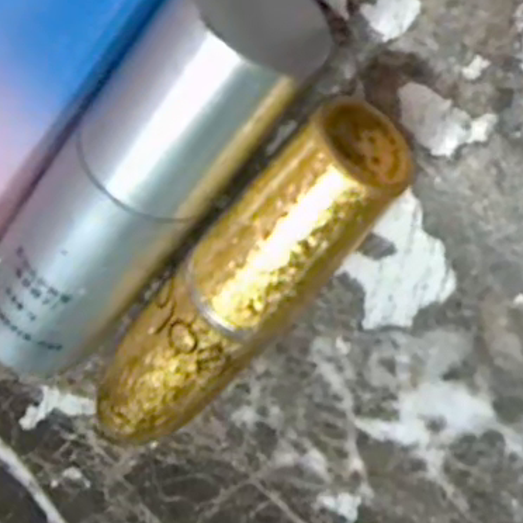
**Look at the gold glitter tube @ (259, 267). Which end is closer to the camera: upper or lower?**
the upper end

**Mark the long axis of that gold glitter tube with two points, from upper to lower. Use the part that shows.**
(391, 121) and (108, 436)

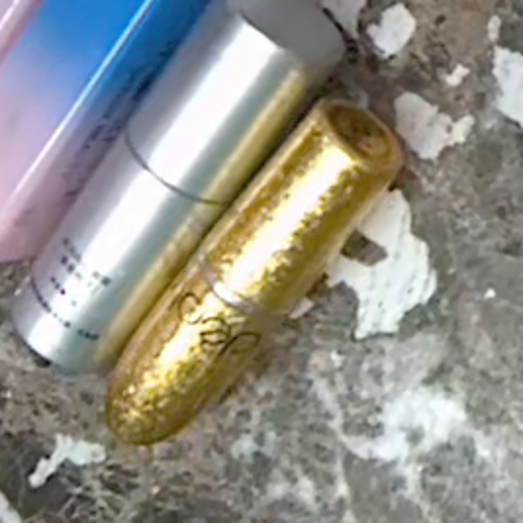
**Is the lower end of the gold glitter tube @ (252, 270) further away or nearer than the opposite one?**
further away

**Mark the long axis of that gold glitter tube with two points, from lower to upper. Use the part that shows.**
(119, 439) and (374, 115)

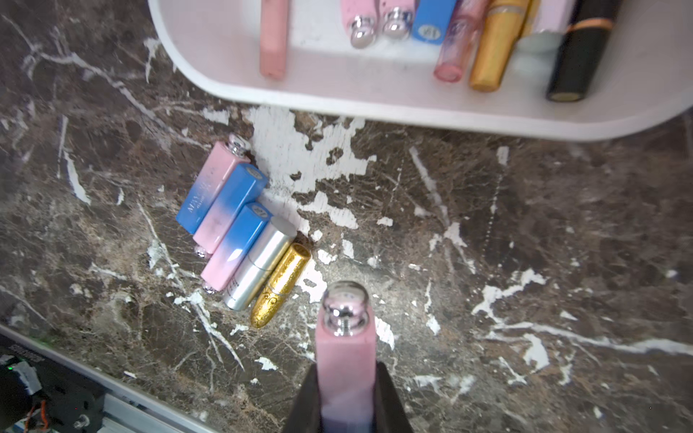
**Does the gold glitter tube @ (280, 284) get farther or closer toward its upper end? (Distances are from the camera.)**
closer

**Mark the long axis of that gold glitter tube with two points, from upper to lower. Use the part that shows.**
(302, 245) and (254, 327)

